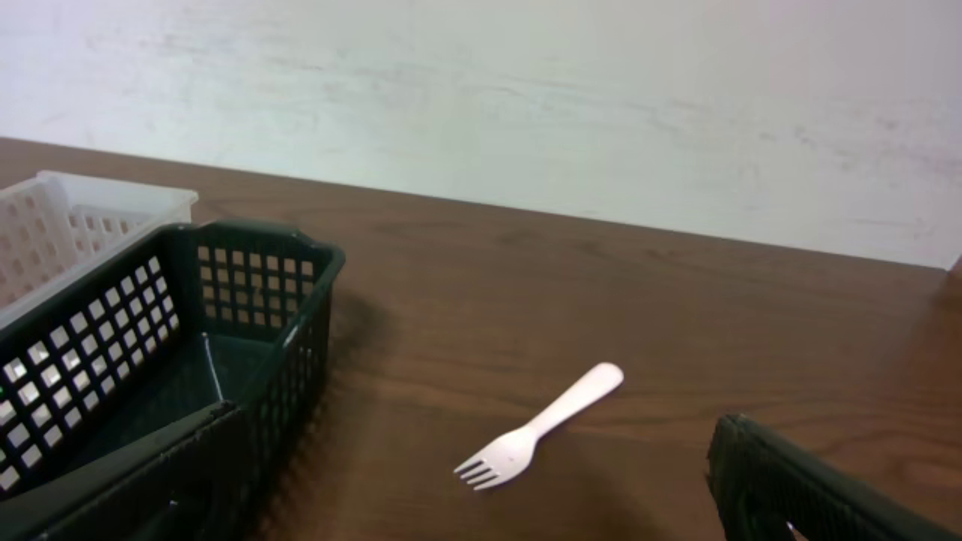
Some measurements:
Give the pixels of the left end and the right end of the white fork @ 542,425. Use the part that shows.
465,489 and 616,364
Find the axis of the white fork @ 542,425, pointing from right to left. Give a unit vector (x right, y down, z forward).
(-0.69, 0.30, -0.65)
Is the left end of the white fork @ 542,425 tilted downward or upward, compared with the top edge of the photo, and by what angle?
40 degrees downward
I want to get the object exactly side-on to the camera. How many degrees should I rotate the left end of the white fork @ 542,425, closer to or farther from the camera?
turn it 39 degrees farther from the camera
